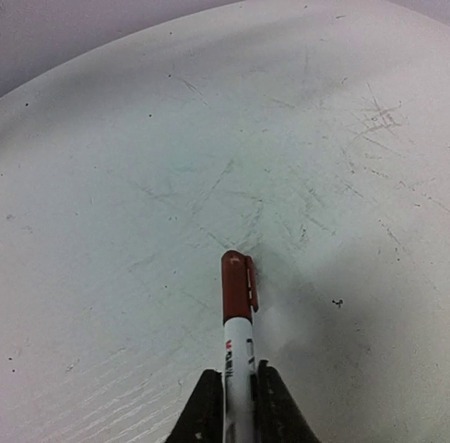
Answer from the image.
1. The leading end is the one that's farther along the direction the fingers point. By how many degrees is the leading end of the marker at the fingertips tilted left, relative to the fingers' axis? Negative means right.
-1
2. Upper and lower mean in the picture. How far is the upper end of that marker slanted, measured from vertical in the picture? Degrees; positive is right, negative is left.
0
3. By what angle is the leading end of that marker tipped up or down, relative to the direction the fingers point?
down by 5 deg
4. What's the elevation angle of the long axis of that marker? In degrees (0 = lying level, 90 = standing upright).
32 deg
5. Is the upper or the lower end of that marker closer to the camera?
lower
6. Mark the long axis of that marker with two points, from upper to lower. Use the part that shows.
(240, 251) and (238, 442)
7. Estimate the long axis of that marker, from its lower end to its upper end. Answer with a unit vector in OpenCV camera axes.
(0.05, -0.37, 0.93)
